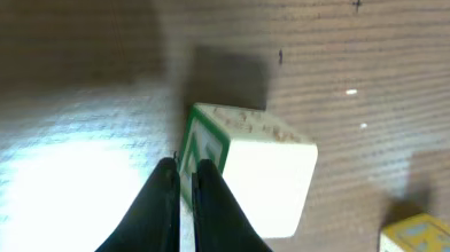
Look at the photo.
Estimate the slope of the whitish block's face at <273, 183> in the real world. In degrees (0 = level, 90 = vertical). 2°
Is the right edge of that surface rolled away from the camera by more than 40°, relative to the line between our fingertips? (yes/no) No
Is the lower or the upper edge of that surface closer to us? Upper
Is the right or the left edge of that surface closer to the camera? Left
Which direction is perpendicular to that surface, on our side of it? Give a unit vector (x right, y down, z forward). [0.40, 0.38, -0.83]
